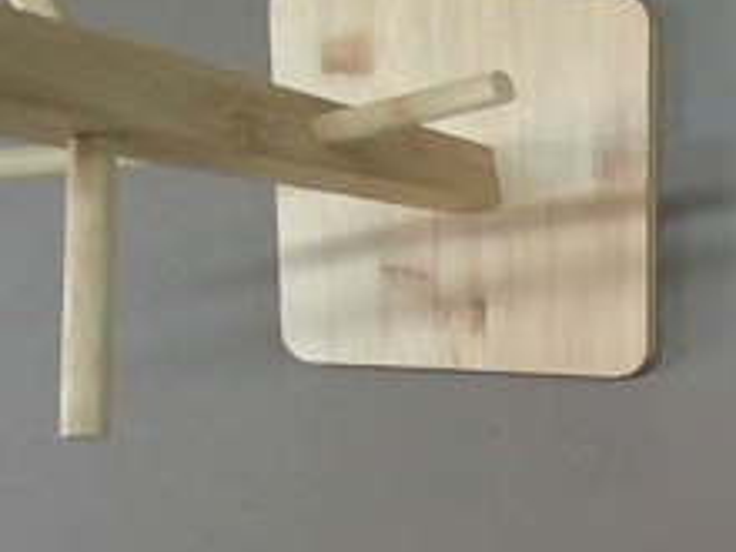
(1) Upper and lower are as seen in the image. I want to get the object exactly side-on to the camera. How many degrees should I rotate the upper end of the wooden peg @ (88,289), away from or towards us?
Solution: Turn it 21 degrees towards us.
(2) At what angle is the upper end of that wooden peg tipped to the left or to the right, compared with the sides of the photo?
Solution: 2 degrees right.
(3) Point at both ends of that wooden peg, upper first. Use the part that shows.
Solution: (92,137) and (84,437)
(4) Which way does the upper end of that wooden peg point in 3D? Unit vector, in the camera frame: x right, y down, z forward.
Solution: x=0.02, y=-0.93, z=0.38
